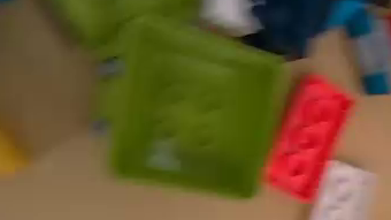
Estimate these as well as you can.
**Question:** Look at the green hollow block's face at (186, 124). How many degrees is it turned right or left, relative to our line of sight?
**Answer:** 9 degrees right

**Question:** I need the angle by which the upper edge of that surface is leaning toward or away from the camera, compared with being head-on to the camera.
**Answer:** 1 degree away from the camera

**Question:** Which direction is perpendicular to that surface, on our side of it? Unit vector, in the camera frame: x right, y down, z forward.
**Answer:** (0.18, -0.05, -0.98)

